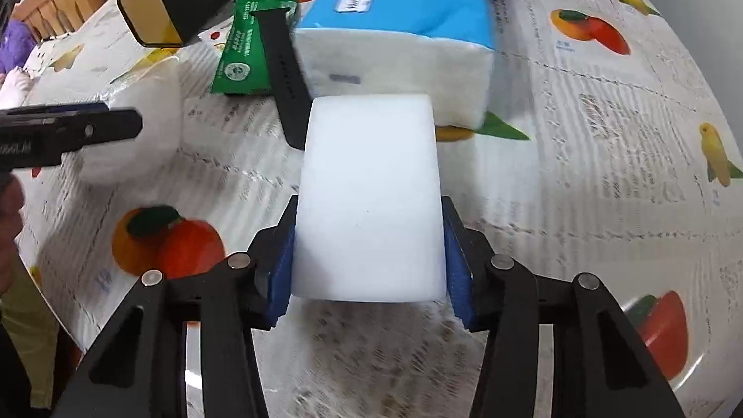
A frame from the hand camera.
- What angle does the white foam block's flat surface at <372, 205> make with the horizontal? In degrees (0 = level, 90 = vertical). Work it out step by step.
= Normal (right, down, forward): x=-0.07, y=-0.33, z=-0.94
Up: x=-0.06, y=-0.37, z=-0.93
Result: 2 degrees.
